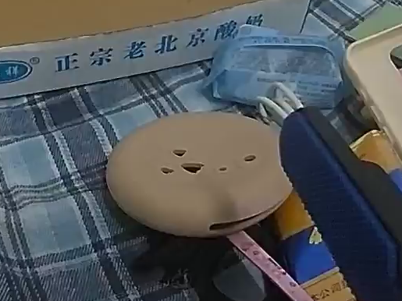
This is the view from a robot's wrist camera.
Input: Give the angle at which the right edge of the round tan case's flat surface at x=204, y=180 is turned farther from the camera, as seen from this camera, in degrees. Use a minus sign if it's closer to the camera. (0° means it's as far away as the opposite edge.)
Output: 3
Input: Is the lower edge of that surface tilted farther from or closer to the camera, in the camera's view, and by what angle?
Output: Closer by 52 degrees.
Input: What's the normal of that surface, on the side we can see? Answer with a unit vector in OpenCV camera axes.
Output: (0.03, -0.83, -0.56)
